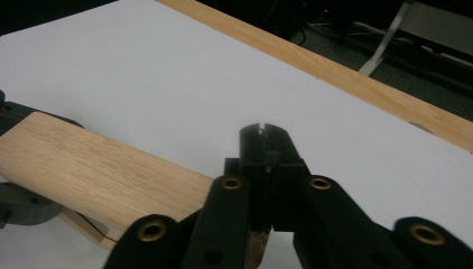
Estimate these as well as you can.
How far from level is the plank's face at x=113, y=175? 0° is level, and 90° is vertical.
3°
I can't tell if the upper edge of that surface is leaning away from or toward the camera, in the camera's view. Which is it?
Away
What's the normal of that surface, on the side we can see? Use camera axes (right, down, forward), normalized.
[0.09, -0.60, -0.79]
